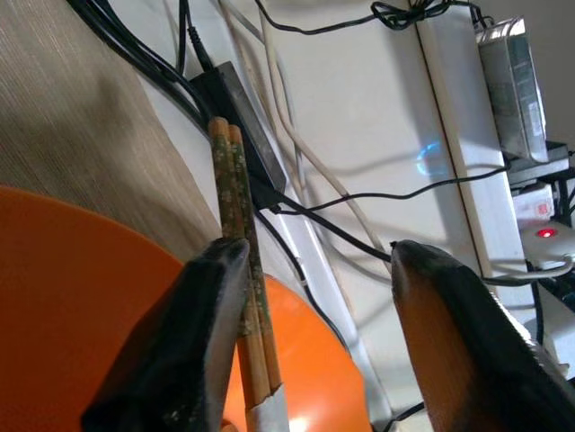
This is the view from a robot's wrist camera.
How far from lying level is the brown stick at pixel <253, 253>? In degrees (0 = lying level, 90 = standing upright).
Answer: 3°
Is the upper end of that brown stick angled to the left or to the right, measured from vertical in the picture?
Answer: to the left
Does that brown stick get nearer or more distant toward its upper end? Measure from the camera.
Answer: more distant
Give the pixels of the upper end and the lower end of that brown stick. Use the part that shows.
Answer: <233, 125> and <276, 390>
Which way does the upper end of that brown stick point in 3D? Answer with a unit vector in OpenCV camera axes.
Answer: [-0.19, -0.91, 0.36]
